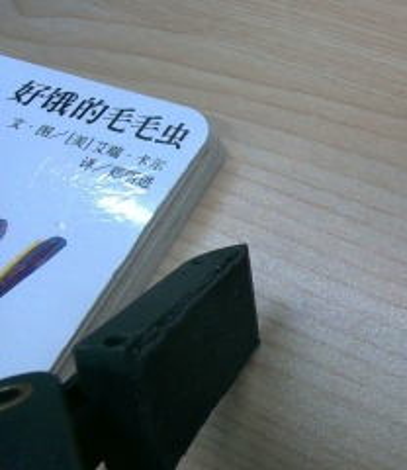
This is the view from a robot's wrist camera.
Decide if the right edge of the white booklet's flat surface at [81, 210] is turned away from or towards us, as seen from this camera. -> Towards us.
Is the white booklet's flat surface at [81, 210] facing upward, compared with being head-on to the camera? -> Yes.
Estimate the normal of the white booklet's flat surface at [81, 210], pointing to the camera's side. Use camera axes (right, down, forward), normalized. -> [-0.37, -0.45, -0.81]
